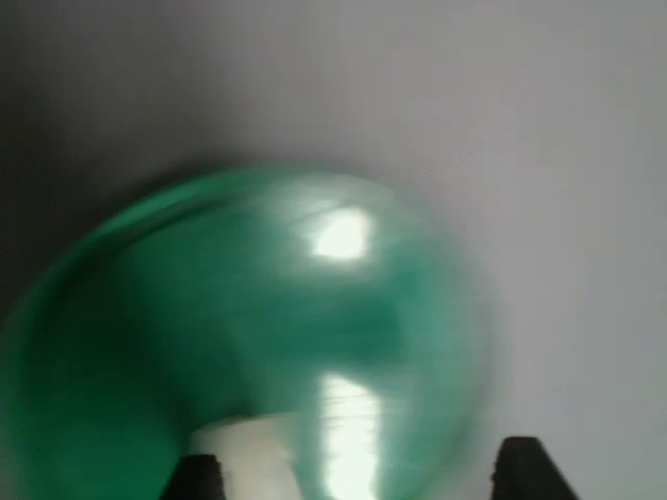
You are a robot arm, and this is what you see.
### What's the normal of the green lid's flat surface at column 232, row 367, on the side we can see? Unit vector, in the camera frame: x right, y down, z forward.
[0.21, 0.27, -0.94]

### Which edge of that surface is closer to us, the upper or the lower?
The upper edge.

